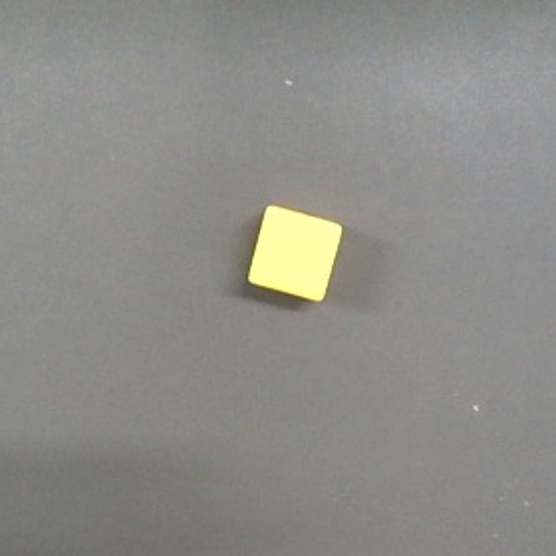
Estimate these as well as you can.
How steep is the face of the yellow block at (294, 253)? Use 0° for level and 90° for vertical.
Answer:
1 degree
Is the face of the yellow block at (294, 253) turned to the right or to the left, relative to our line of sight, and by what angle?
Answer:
0 degrees
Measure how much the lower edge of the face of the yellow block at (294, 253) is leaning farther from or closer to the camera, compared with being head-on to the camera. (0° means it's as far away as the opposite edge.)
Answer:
farther from the camera by 2 degrees
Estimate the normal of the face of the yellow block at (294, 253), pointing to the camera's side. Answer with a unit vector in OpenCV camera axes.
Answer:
[-0.03, 0.07, -1.00]
